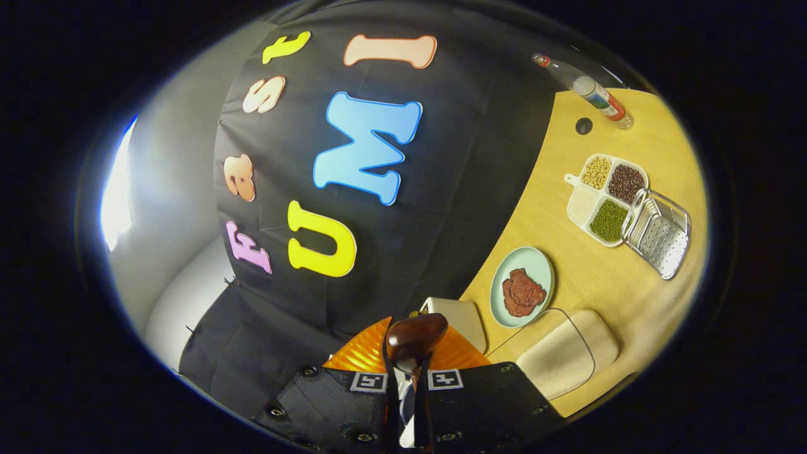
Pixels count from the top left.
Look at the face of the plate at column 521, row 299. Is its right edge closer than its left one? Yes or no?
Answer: Yes.
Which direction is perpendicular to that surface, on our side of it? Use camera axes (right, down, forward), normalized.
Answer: [-0.98, -0.15, -0.15]
